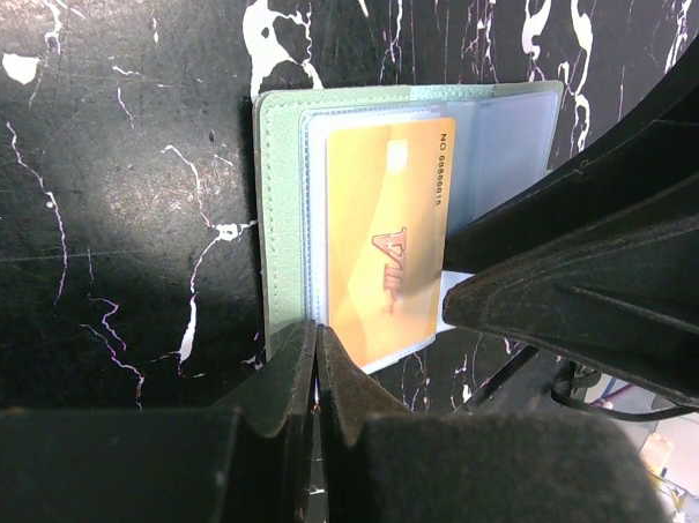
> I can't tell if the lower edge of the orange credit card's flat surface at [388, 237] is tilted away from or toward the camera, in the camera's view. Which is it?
Away
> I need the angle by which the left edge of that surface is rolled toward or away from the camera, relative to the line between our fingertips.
35° toward
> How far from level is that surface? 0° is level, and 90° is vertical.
4°
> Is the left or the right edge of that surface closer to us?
Left
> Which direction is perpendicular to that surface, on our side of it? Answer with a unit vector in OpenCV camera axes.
[0.62, 0.29, -0.73]
